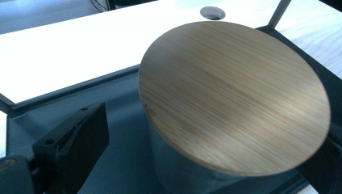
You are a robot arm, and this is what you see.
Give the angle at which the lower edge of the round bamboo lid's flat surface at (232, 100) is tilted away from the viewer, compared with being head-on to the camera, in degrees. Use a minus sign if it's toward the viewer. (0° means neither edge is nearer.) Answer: -35
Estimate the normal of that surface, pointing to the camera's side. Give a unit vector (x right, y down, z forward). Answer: (0.05, -0.55, -0.83)
